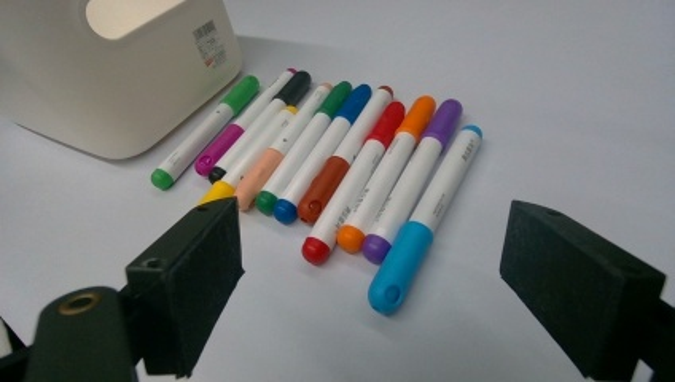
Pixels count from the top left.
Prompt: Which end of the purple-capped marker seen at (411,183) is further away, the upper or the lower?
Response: upper

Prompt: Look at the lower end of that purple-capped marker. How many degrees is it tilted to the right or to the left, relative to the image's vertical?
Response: left by 30 degrees

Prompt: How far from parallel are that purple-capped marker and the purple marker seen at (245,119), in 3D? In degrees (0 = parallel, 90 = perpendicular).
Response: 5 degrees

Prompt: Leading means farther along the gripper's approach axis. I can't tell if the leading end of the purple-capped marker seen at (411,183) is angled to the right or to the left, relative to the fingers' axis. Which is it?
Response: right

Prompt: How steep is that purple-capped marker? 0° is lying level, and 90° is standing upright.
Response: 1 degree

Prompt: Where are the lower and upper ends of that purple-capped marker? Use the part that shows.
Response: (368,259) and (457,101)

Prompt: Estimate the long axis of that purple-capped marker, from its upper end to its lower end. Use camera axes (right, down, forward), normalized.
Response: (-0.50, 0.69, -0.53)

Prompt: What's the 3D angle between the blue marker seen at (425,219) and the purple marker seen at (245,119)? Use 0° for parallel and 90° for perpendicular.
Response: 6 degrees

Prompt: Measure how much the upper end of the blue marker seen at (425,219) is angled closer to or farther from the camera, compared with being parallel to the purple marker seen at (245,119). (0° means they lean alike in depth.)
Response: 0 degrees

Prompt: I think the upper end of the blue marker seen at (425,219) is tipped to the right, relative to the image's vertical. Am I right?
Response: yes

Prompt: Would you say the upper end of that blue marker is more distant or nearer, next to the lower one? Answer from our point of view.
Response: more distant

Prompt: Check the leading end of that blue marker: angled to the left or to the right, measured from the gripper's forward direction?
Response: right

